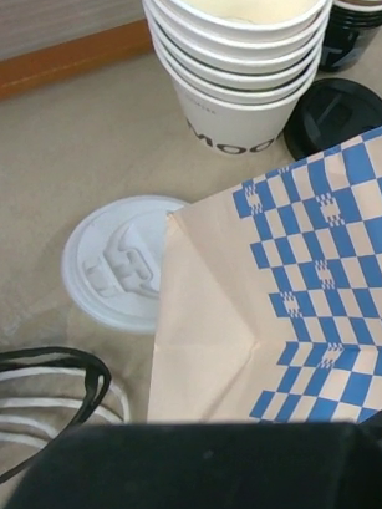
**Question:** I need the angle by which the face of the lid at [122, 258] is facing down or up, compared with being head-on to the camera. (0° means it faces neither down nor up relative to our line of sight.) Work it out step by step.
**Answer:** Normal (right, down, forward): [0.22, -0.17, -0.96]
Result: Up by 10 degrees.

